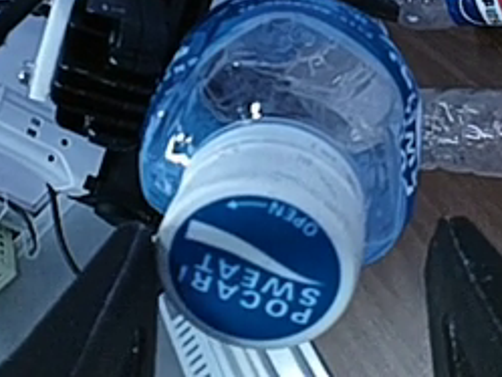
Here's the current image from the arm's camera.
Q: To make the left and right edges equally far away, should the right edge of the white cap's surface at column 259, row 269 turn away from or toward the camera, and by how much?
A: Turn it 6 degrees away from the camera
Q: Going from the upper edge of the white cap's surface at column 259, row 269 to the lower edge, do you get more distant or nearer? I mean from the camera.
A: More distant
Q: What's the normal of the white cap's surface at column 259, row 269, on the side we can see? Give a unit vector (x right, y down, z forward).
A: [-0.10, 0.34, -0.94]
